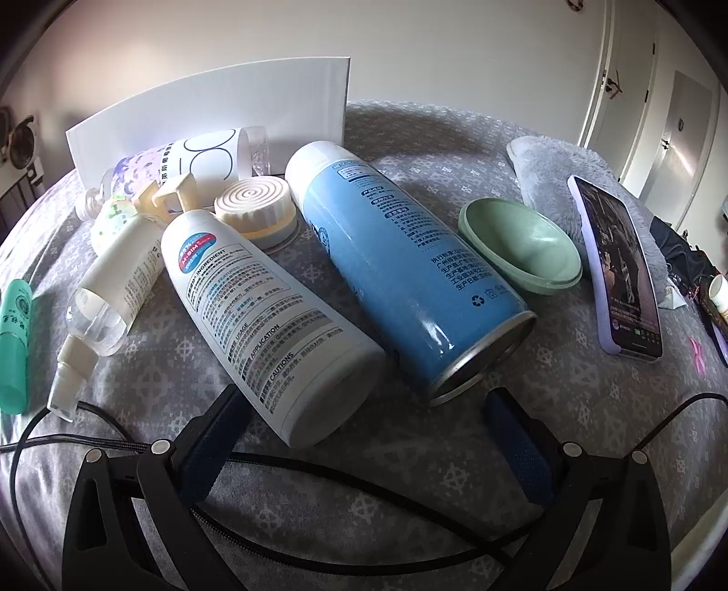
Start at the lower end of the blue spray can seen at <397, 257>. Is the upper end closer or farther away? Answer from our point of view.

Farther away.

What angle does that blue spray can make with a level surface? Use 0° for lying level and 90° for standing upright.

2 deg.

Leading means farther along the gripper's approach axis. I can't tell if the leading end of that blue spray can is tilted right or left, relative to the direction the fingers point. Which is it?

Left.

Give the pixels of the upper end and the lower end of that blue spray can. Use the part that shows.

<298, 150> and <489, 372>

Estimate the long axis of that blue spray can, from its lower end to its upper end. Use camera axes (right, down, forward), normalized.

x=-0.47, y=-0.70, z=0.54

